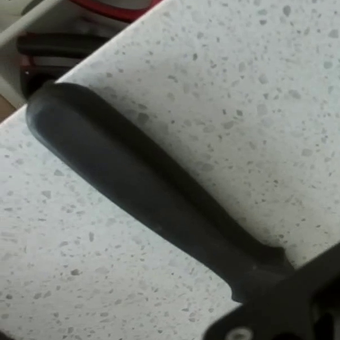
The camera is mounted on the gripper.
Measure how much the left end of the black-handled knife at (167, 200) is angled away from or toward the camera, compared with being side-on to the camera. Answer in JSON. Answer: {"direction": "toward", "degrees": 10}
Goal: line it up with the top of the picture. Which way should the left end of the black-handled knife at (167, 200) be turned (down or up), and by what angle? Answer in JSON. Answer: {"turn": "down", "degrees": 40}
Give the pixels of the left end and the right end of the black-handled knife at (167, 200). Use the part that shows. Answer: (36, 91) and (276, 290)
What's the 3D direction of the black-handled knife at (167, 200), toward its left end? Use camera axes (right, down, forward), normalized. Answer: (-0.71, -0.69, -0.12)
